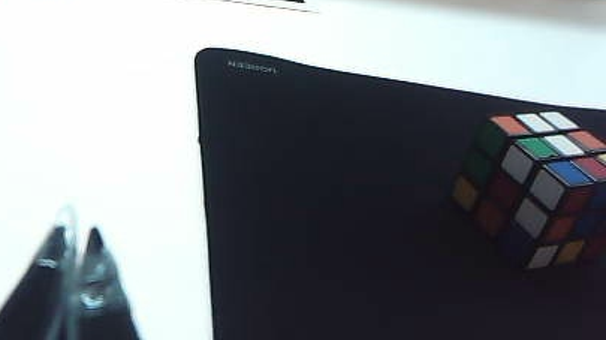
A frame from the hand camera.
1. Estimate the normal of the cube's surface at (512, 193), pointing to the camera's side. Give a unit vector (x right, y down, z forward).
(-0.80, 0.11, -0.59)
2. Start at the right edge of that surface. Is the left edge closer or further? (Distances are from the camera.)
Further.
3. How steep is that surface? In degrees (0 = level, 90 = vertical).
88 deg.
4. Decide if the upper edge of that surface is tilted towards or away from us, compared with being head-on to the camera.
Towards.
